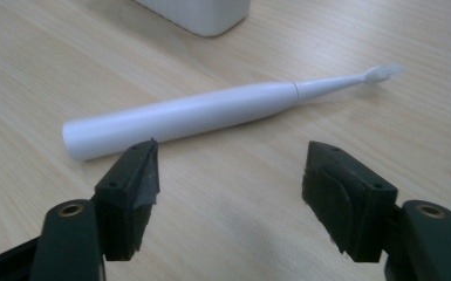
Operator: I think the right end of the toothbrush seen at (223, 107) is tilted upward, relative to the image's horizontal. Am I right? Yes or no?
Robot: yes
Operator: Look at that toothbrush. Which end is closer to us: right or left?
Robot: the left end
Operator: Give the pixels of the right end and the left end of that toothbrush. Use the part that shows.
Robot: (402, 69) and (64, 142)
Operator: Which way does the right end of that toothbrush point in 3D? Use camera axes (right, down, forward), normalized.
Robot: (0.94, -0.23, 0.24)
